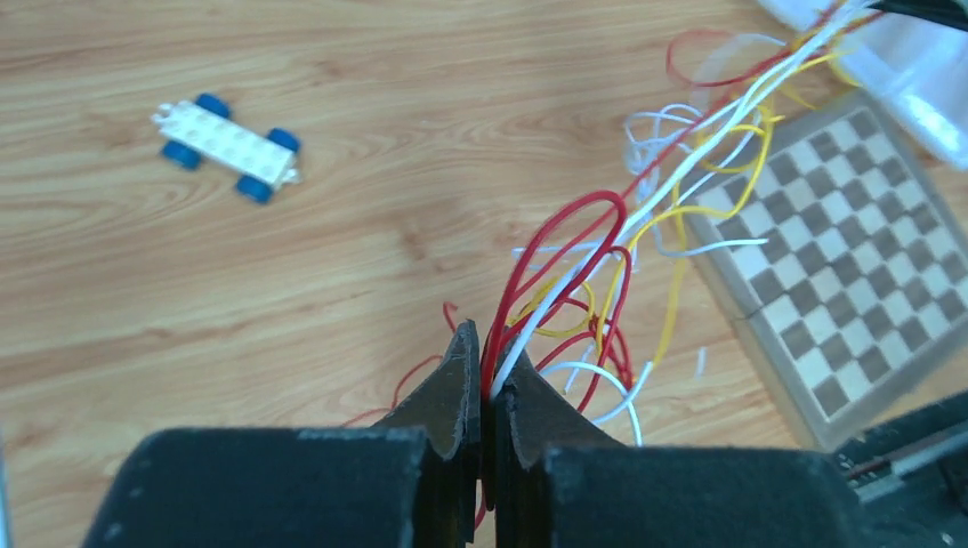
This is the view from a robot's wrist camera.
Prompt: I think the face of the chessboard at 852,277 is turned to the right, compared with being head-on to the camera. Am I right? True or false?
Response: true

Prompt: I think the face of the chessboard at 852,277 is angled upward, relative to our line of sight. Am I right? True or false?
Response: true

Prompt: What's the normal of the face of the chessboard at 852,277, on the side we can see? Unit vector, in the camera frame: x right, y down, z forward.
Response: (0.17, -0.20, -0.96)

